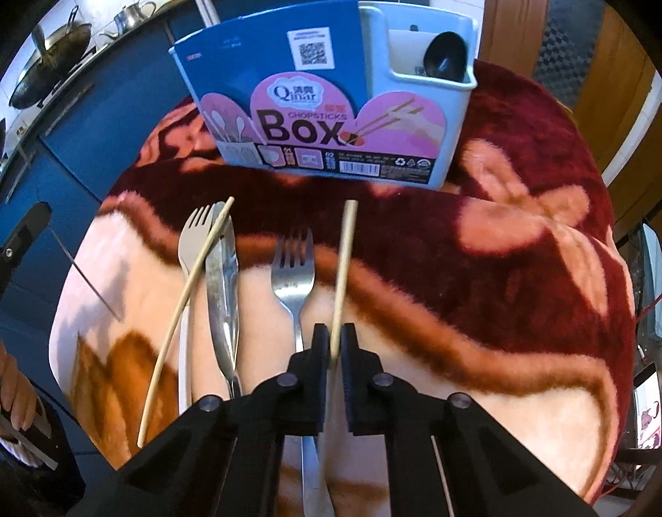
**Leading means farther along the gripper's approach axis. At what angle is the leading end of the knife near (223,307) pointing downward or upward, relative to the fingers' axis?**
Up by 51°

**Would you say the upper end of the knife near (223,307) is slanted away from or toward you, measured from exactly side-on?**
Away

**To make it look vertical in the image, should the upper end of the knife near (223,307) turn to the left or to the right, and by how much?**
Turn it right by 3°

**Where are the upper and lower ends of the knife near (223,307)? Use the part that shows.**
(223,216) and (232,397)

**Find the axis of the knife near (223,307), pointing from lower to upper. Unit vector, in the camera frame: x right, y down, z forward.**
x=-0.18, y=-0.88, z=0.43

